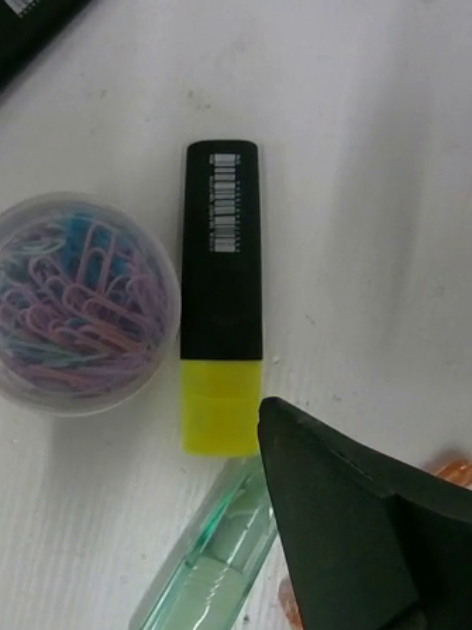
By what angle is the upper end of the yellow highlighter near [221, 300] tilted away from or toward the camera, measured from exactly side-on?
5 degrees away
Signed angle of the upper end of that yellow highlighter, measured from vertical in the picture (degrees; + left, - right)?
0
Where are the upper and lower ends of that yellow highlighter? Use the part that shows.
[222, 140] and [219, 455]
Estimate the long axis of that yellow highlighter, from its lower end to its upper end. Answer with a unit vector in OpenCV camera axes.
x=0.00, y=-1.00, z=0.05
